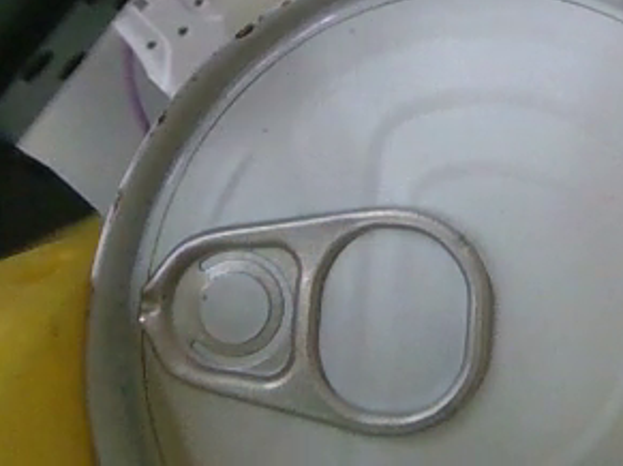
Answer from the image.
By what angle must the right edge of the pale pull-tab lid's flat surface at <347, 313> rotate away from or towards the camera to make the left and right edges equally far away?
turn it 6° away from the camera
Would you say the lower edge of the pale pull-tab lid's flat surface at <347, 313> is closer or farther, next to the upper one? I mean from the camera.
farther
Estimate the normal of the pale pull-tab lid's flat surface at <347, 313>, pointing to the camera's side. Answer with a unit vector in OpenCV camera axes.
(-0.15, 0.10, -0.98)
